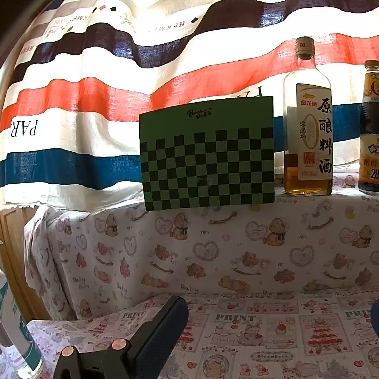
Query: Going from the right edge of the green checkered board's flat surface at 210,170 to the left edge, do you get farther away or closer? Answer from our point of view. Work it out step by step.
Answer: Normal (right, down, forward): (-0.30, 0.17, -0.94)
Result: farther away
